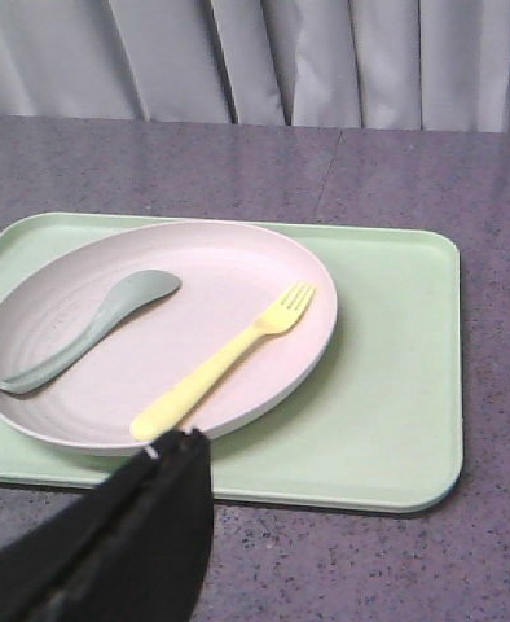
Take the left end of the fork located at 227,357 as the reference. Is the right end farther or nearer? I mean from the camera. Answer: Farther.
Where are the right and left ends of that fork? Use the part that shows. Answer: 312,284 and 134,437
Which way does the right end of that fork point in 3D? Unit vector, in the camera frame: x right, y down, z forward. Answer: (0.65, -0.54, 0.54)
